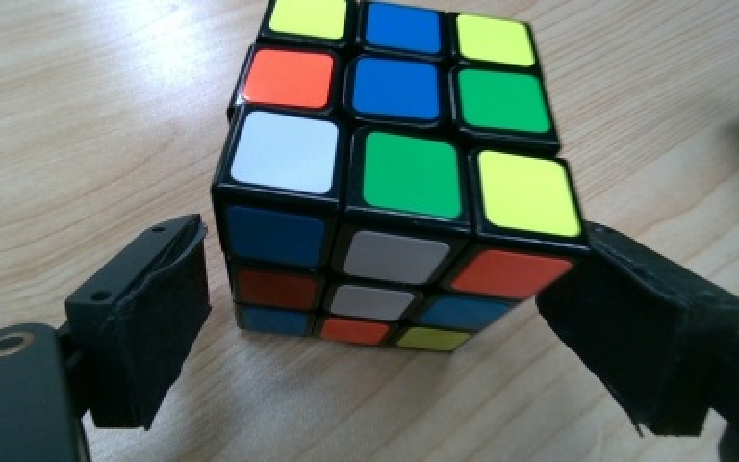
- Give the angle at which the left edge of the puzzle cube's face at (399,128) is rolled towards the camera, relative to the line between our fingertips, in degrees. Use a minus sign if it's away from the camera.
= 6
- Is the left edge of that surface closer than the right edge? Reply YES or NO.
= YES
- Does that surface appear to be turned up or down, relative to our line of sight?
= up
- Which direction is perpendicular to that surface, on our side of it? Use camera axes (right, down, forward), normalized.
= (0.18, -0.50, -0.85)
